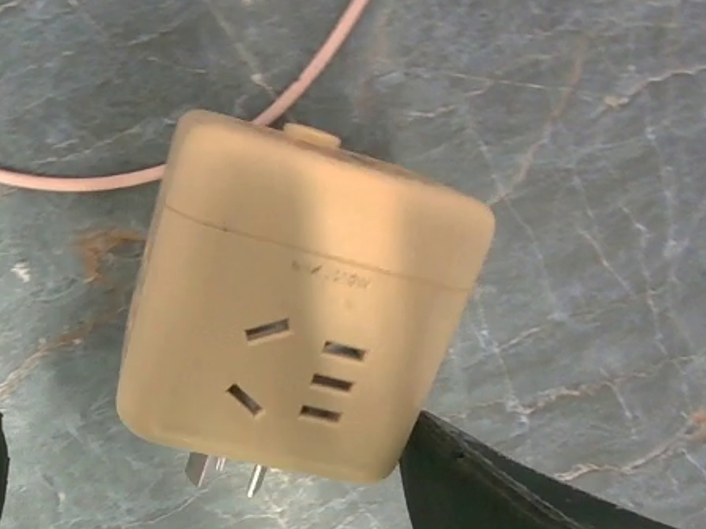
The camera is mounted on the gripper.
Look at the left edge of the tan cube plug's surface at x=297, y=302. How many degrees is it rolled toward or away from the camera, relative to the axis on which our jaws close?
Toward by 5 degrees
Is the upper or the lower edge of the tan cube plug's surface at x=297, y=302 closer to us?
Upper
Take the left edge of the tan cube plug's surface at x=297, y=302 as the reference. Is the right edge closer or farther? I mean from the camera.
Farther
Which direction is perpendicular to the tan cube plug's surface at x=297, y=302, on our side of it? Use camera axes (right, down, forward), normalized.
(0.28, 0.22, -0.93)
